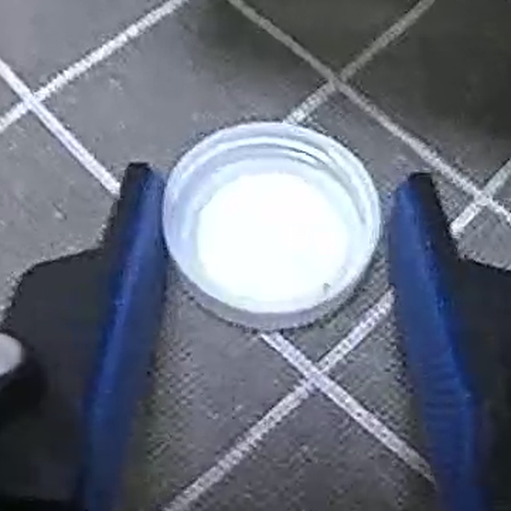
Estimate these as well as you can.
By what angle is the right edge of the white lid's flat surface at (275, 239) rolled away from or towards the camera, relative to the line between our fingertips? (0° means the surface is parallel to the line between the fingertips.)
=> away by 3°
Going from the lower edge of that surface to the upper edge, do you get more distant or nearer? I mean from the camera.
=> more distant
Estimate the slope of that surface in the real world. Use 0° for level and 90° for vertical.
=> 3°
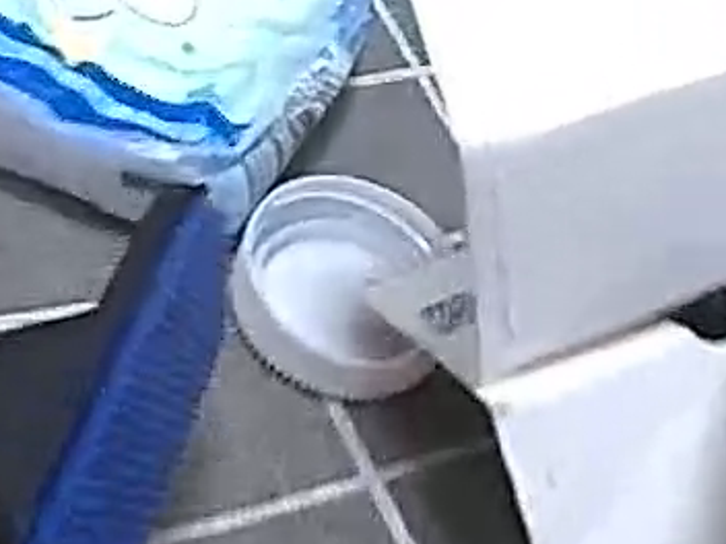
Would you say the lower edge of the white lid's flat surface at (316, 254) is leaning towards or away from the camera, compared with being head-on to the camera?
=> towards
